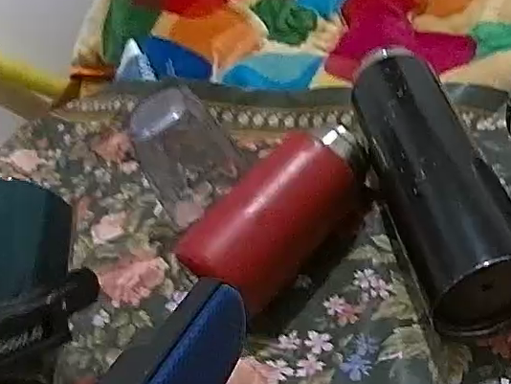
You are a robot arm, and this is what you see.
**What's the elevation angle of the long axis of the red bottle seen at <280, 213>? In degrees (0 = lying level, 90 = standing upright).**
2 degrees

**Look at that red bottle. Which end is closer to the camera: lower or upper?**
the lower end

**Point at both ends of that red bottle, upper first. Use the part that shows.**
<356, 138> and <206, 289>

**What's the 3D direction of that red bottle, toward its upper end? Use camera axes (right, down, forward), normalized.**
(0.70, -0.66, 0.28)

